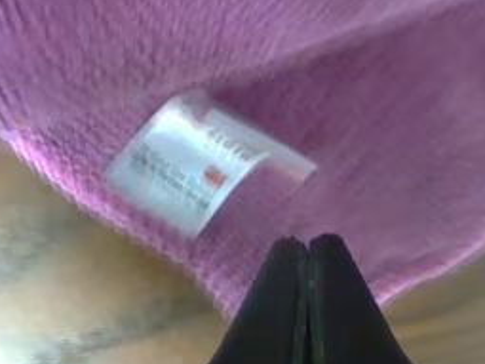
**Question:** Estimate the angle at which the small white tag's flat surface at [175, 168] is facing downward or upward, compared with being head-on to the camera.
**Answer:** down by 18°

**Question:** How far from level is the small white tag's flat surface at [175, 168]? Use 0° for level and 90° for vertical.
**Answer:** 8°

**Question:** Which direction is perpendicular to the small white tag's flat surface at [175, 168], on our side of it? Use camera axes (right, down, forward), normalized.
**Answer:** [0.17, 0.33, -0.93]

